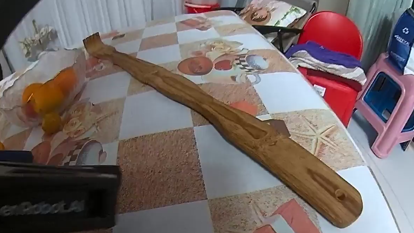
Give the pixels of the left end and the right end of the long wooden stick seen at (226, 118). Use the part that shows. (83, 41) and (357, 217)
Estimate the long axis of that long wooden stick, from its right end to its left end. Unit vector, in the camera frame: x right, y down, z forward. (-0.66, -0.45, 0.60)
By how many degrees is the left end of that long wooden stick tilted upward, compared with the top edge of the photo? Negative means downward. 33
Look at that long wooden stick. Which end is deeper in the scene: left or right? the left end
